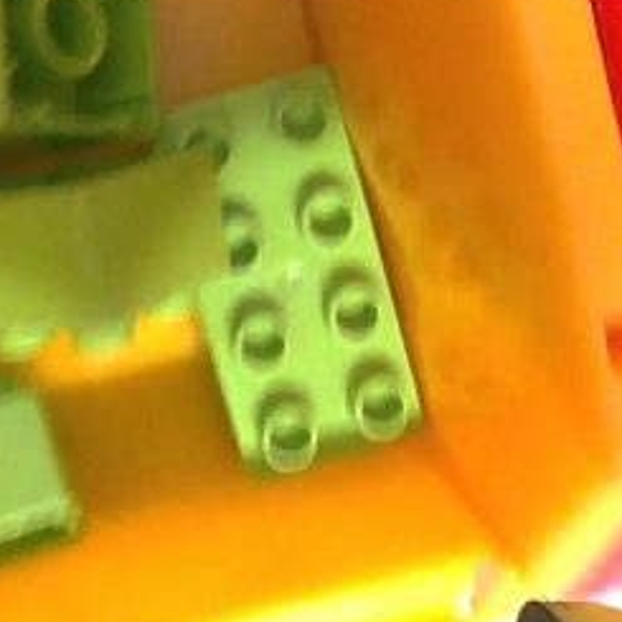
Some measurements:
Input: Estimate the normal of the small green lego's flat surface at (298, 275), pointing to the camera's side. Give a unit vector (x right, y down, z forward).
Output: [0.24, 0.12, -0.96]
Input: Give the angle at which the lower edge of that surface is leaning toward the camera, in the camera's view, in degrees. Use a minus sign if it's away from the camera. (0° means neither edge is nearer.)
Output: -5
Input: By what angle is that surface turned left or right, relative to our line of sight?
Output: 13° right.
